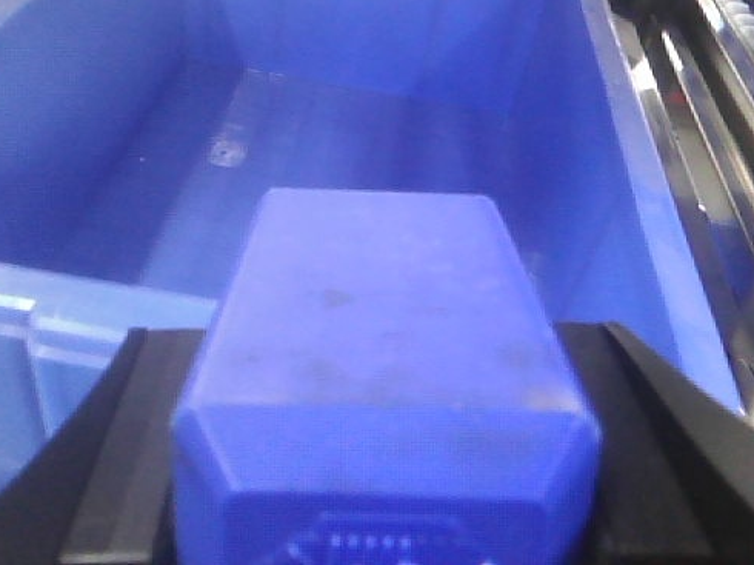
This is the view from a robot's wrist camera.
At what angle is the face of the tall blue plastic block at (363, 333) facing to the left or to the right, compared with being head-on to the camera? To the right by 4°.
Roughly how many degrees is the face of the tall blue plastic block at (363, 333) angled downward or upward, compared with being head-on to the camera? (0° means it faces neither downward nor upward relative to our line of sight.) Upward by 56°.
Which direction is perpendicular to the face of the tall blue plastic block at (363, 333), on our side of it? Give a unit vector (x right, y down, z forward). x=0.04, y=-0.86, z=-0.50
